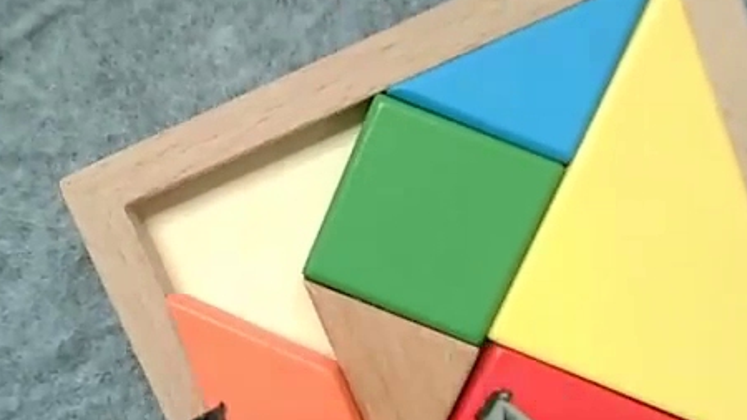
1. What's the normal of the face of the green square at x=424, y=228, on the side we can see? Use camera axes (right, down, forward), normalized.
[0.01, 0.00, -1.00]
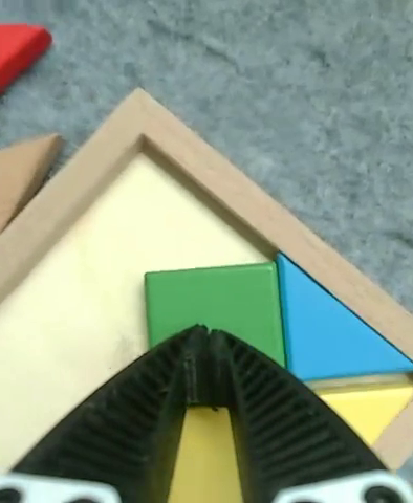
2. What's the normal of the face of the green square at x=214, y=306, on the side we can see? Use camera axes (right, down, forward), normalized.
[-0.10, 0.00, -0.99]
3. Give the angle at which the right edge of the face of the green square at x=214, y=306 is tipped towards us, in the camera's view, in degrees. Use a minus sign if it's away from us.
5
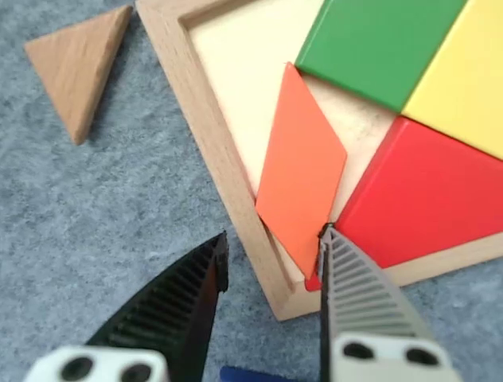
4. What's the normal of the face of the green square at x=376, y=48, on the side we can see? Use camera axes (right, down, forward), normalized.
[-0.06, 0.30, -0.95]
